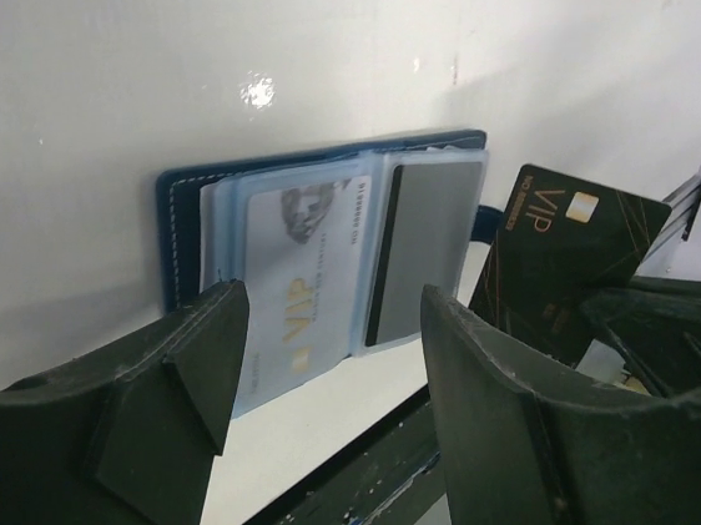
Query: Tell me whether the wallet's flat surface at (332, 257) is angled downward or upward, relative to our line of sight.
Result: down
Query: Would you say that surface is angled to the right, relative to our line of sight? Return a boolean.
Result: true
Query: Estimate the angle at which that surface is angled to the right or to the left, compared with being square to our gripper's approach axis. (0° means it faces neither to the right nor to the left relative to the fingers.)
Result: 42 degrees right
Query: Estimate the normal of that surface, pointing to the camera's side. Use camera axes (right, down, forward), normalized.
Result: (0.64, 0.40, -0.66)
